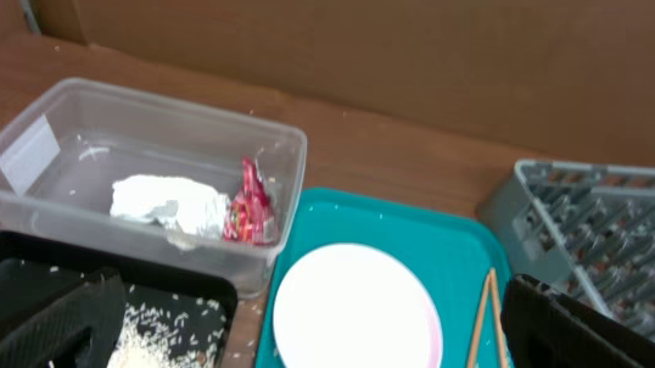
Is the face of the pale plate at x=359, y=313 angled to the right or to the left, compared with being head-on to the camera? To the right
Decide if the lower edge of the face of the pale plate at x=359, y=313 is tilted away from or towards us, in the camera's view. Towards us
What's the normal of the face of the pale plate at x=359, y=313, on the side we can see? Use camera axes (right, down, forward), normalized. [0.20, -0.63, -0.75]
